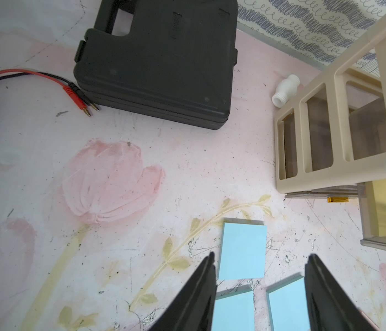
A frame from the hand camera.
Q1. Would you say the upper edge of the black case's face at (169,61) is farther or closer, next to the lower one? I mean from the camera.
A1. Farther

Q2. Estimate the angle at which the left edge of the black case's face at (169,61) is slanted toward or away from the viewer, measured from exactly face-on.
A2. 5 deg toward the viewer

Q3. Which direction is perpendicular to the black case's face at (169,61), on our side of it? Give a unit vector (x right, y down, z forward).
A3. (0.12, -0.20, -0.97)

